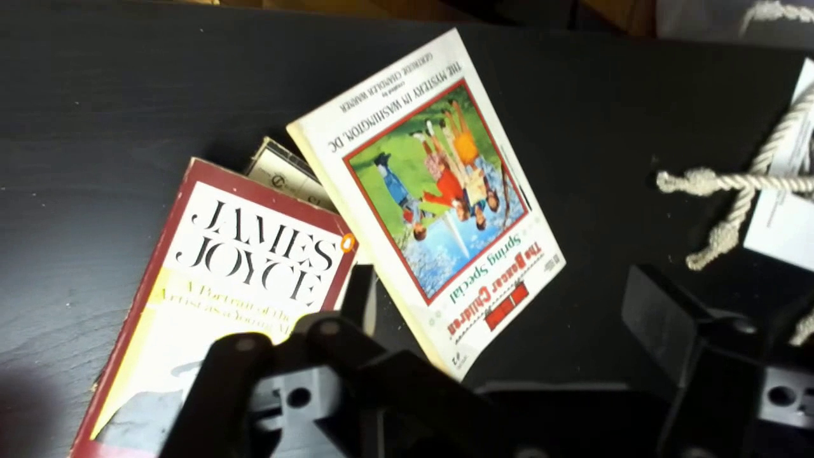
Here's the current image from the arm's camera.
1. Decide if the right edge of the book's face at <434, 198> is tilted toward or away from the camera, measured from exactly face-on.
away from the camera
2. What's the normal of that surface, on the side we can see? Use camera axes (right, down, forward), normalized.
[0.54, 0.03, -0.84]
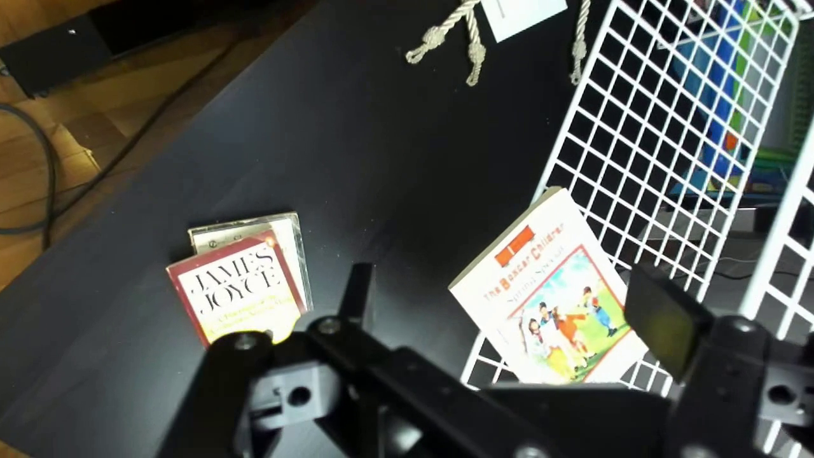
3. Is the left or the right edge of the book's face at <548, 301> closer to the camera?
the left edge
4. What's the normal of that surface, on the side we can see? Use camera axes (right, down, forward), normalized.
[0.33, 0.09, -0.94]
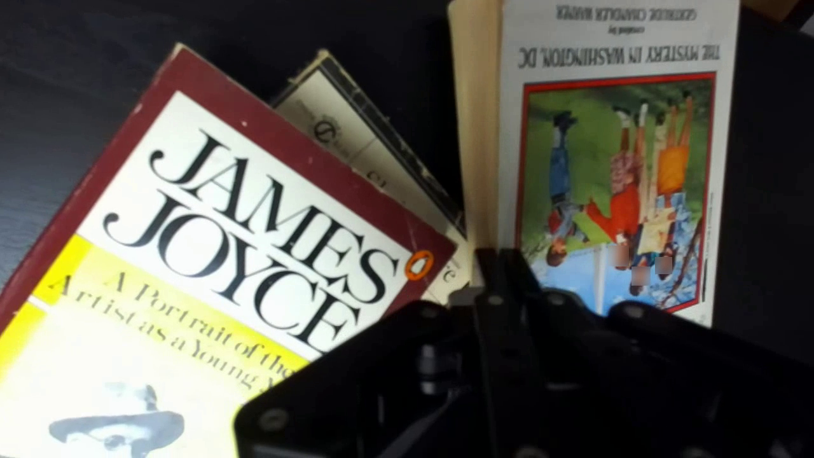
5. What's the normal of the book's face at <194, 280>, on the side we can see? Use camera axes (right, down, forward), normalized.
[0.30, 0.19, -0.93]
